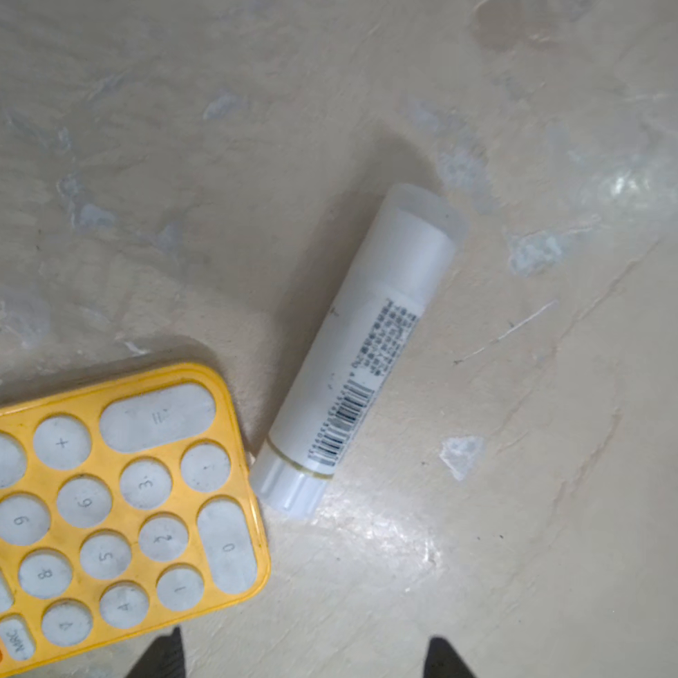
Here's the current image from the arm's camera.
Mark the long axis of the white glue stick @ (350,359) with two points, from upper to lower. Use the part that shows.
(437,195) and (271,508)
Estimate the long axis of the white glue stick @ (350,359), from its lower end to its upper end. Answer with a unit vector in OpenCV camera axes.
x=0.49, y=-0.87, z=-0.07
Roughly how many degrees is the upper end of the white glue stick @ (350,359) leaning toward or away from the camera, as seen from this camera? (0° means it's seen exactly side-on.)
6 degrees toward the camera
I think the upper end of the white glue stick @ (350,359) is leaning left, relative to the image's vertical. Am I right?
no
